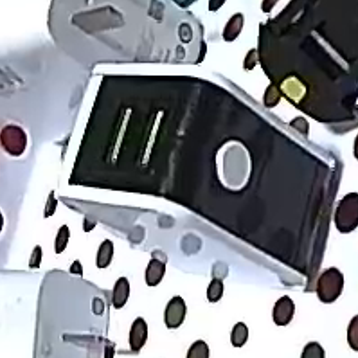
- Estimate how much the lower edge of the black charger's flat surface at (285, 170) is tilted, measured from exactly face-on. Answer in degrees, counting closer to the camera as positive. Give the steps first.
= Normal (right, down, forward): (0.58, 0.03, -0.81)
Result: -2
